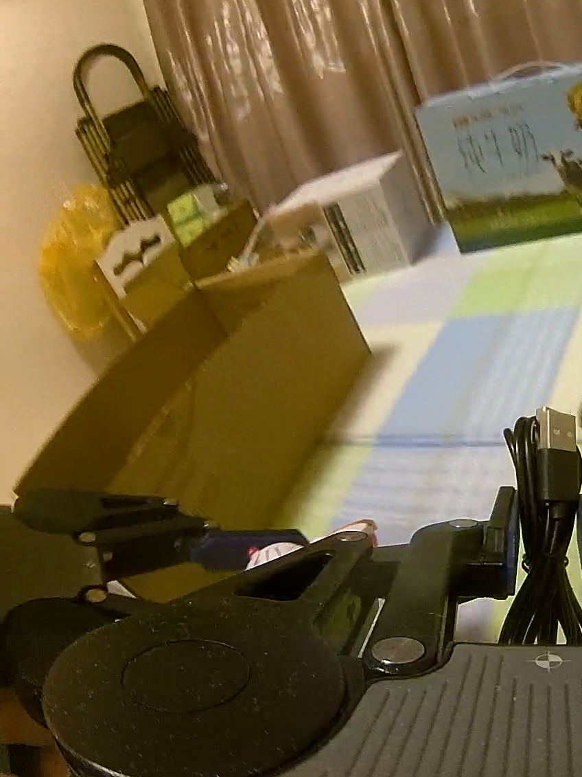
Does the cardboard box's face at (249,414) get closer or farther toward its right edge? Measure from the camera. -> farther
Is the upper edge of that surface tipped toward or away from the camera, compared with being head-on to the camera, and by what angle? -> 0 degrees
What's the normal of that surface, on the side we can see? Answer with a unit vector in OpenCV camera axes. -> x=0.73, y=-0.02, z=-0.69
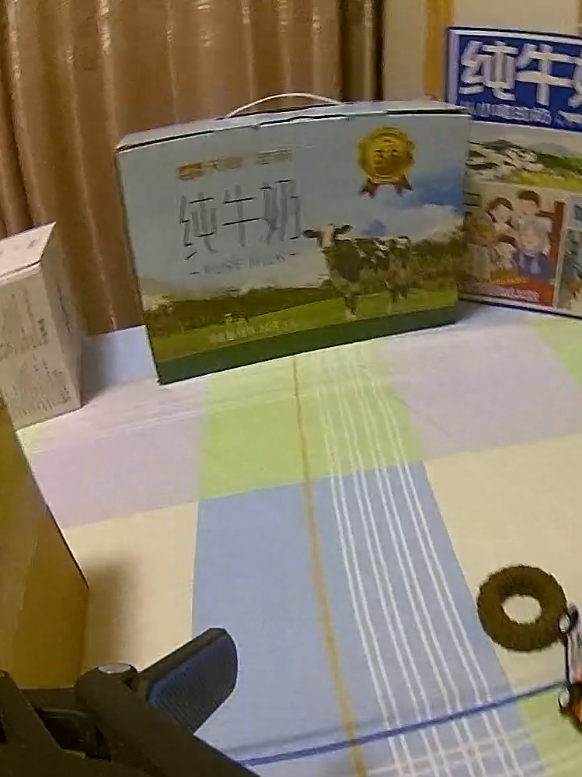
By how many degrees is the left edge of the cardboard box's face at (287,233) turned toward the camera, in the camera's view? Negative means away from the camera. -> 12
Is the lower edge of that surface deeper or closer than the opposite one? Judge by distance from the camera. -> deeper
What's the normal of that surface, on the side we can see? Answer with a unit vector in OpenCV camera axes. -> x=0.22, y=0.49, z=-0.84
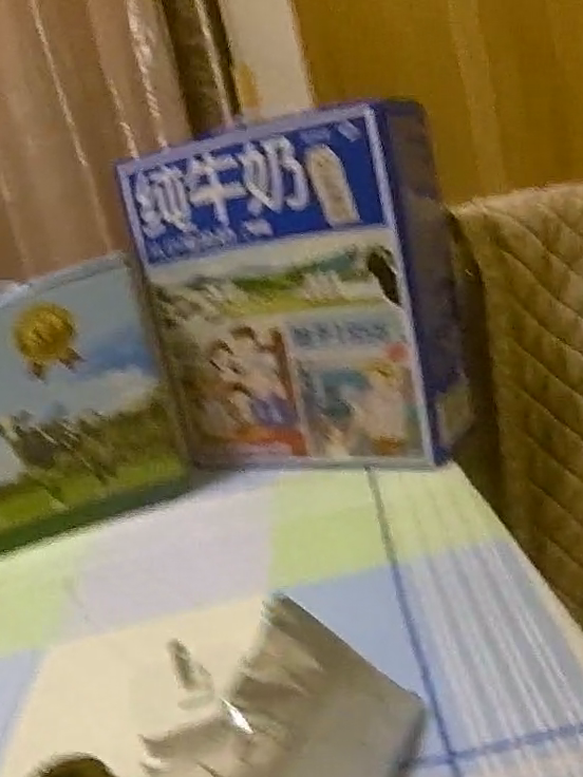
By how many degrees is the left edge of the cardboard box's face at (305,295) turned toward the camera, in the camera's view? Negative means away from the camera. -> -26
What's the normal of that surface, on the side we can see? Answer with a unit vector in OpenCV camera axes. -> x=-0.44, y=0.31, z=-0.84
